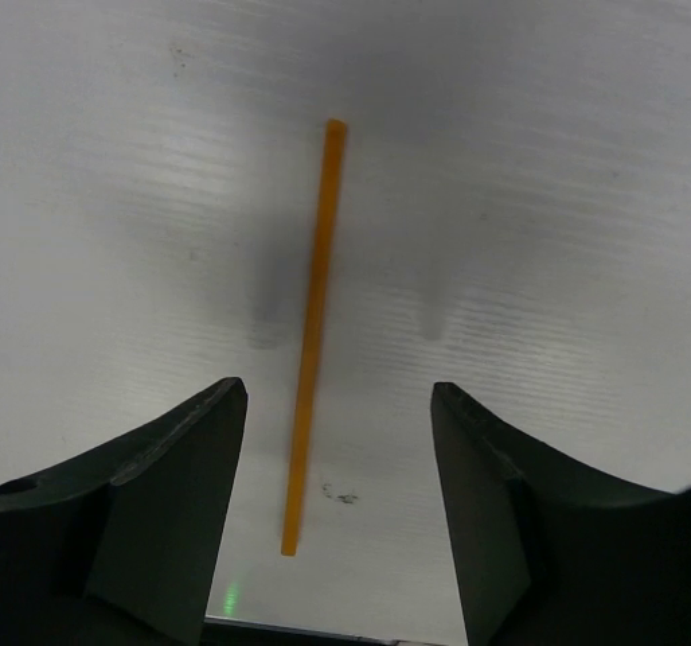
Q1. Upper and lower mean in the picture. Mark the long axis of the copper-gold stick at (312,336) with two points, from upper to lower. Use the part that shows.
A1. (336,119) and (288,556)

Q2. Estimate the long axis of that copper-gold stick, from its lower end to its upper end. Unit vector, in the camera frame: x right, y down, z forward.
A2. x=0.12, y=-0.77, z=-0.63

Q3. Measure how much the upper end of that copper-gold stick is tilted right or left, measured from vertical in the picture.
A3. 6 degrees right.

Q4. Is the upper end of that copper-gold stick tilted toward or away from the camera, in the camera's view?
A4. Toward the camera.

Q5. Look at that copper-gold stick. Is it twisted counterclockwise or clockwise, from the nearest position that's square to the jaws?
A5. Clockwise.

